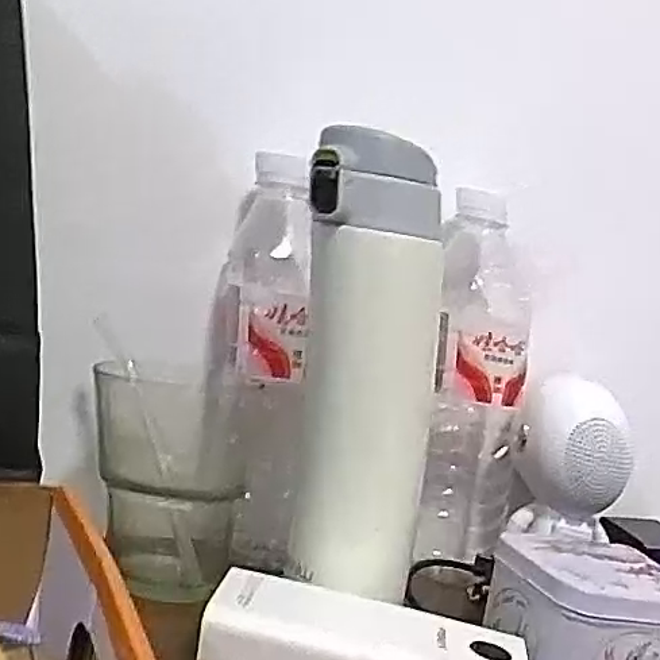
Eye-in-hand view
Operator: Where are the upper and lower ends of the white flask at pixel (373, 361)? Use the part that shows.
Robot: (374, 128) and (348, 593)
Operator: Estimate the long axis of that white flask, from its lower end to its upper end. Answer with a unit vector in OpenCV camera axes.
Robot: [0.09, -0.99, -0.09]
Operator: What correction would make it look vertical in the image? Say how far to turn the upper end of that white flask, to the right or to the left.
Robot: Turn it 3 deg to the left.
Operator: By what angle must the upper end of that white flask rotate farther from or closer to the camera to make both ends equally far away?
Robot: Turn it 7 deg farther from the camera.
